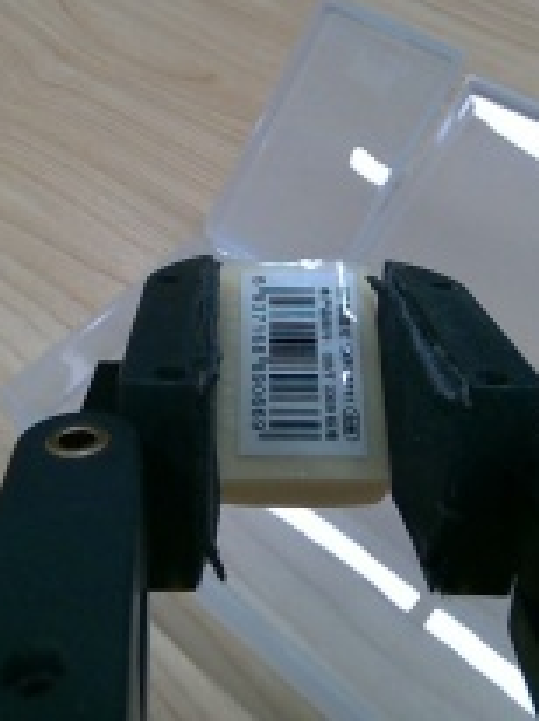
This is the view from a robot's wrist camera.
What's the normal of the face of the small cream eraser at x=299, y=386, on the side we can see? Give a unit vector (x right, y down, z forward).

x=0.04, y=-0.43, z=-0.90

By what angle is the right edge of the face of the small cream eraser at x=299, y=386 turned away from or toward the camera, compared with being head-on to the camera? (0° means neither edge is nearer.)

5° away

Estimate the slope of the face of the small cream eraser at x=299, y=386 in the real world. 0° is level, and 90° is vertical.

11°

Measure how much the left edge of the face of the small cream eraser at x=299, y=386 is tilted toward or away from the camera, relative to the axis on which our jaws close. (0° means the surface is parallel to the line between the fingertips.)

0°

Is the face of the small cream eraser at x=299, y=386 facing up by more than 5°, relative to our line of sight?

yes

